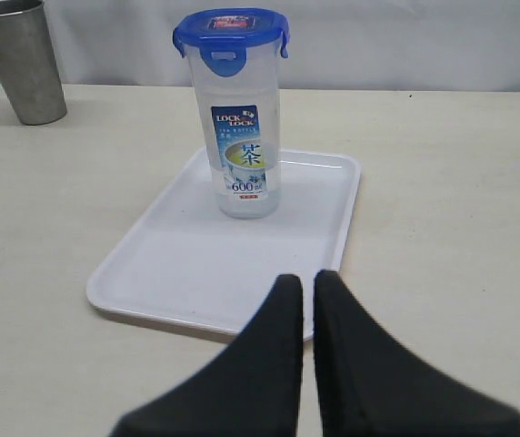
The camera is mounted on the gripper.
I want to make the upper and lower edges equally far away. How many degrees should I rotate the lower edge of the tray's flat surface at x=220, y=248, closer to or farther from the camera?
Turn it farther from the camera by 48°.
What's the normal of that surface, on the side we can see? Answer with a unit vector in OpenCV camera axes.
(-0.04, -0.78, -0.62)
